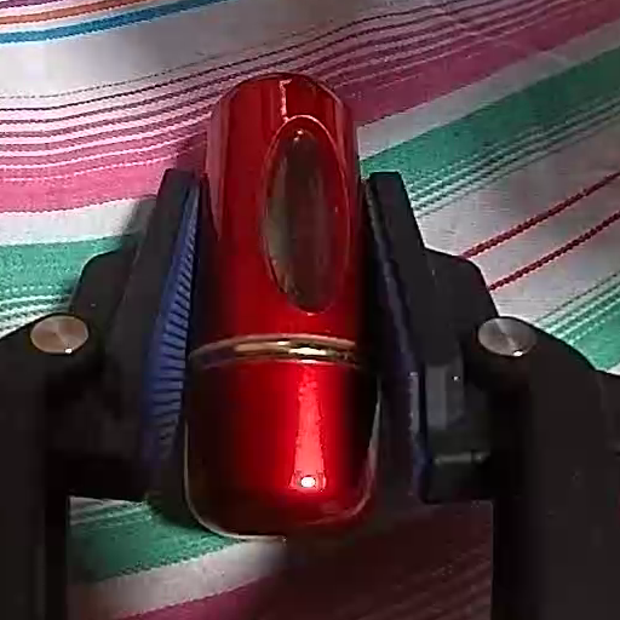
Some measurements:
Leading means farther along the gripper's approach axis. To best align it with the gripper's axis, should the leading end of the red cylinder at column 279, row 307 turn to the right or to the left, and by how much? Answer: turn it 1° to the left
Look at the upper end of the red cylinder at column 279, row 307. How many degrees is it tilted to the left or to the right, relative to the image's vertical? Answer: 1° to the right
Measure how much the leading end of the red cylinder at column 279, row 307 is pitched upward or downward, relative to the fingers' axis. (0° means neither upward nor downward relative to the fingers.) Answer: 32° upward
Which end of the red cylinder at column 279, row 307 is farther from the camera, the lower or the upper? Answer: the upper end
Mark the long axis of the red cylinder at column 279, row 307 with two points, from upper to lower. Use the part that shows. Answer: column 282, row 75 and column 277, row 536
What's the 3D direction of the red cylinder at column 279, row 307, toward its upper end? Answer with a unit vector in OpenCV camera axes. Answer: x=-0.01, y=-0.95, z=0.31
